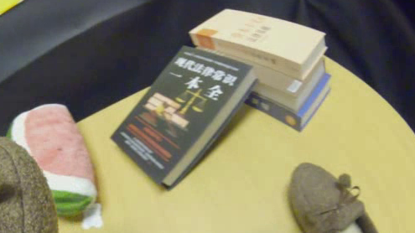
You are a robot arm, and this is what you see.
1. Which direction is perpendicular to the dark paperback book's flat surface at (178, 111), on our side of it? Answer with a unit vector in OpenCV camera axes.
(-0.36, -0.47, -0.81)
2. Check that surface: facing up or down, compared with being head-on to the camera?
up
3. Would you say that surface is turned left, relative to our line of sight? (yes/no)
yes
